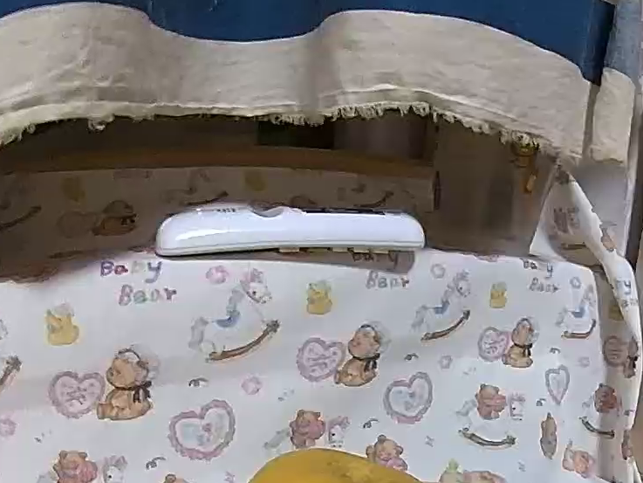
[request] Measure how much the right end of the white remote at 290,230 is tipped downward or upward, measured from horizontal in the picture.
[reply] downward by 1°
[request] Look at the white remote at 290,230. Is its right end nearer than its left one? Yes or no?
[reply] no
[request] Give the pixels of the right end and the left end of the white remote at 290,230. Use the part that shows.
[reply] 426,237 and 154,234
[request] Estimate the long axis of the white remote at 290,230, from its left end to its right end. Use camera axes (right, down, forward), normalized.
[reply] (0.97, 0.04, 0.24)
